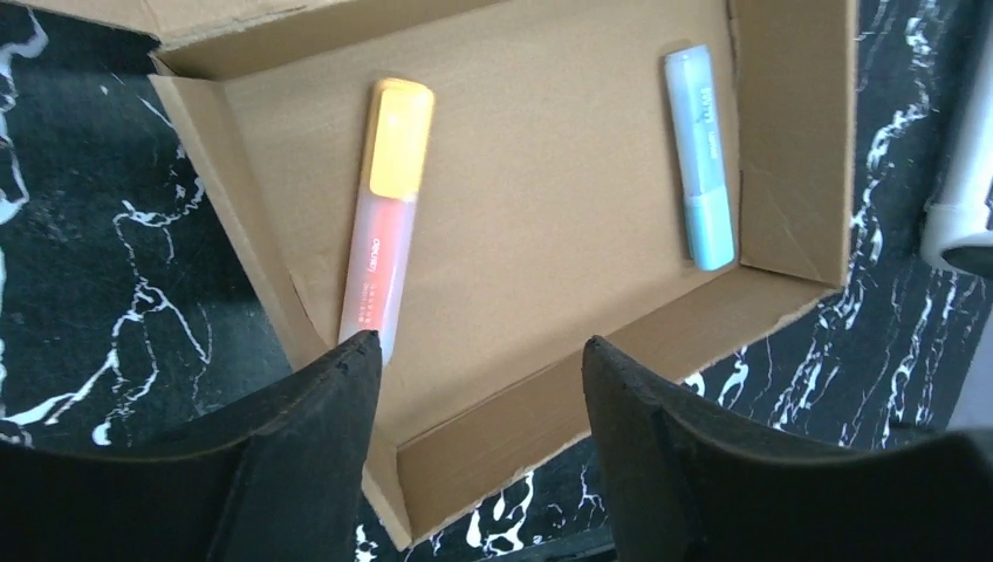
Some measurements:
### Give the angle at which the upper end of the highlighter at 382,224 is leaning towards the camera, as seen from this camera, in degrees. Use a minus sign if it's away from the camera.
7

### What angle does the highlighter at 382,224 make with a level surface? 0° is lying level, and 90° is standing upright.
2 degrees

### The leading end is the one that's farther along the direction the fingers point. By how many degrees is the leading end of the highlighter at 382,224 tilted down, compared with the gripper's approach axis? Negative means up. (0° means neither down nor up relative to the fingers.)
-51

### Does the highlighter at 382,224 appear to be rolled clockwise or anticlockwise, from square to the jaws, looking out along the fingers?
clockwise

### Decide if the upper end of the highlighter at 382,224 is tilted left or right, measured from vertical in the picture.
right

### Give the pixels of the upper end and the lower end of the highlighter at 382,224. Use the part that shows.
406,81 and 360,361

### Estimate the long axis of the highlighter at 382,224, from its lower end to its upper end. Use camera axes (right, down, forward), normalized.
(0.20, -0.96, -0.18)

